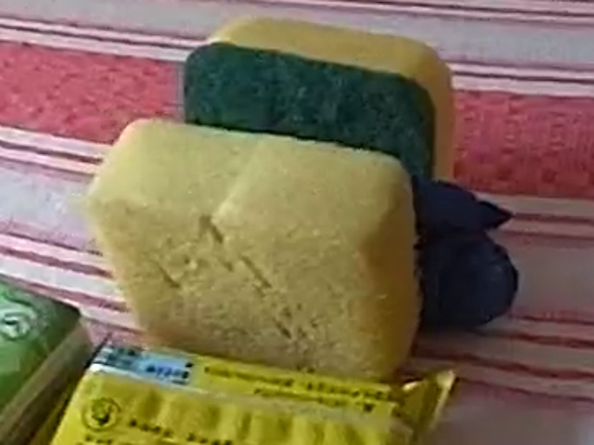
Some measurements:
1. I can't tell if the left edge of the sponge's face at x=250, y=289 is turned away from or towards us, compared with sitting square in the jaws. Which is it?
Away
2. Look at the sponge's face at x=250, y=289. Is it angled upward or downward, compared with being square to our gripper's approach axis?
Down
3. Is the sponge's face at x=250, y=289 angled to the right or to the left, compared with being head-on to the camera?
Left
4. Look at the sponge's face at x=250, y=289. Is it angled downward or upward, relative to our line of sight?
Down
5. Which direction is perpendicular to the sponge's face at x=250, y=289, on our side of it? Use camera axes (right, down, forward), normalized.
[-0.41, 0.65, -0.63]
